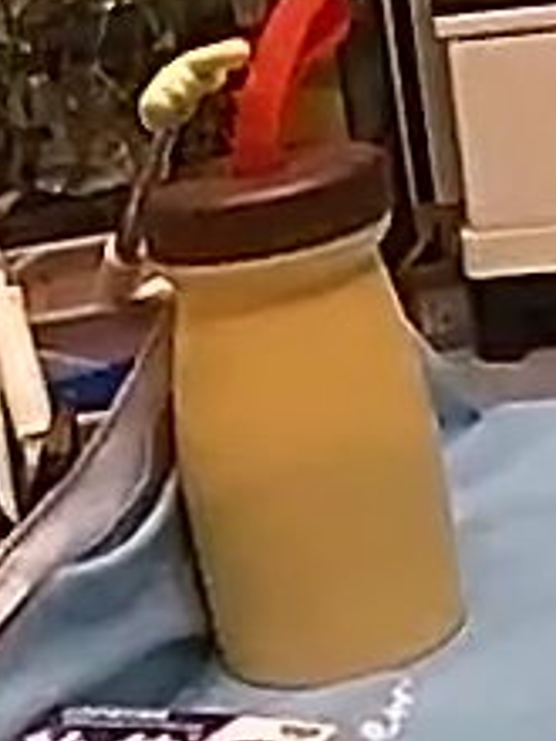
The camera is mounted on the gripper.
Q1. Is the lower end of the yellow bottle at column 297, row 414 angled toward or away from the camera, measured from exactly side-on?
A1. Away from the camera.

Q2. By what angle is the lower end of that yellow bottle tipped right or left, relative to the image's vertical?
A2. Right by 9 deg.

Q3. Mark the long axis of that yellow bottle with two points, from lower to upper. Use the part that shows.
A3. column 343, row 683 and column 256, row 148

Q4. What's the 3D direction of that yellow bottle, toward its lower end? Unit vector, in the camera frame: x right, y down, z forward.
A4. (0.17, 0.95, 0.26)

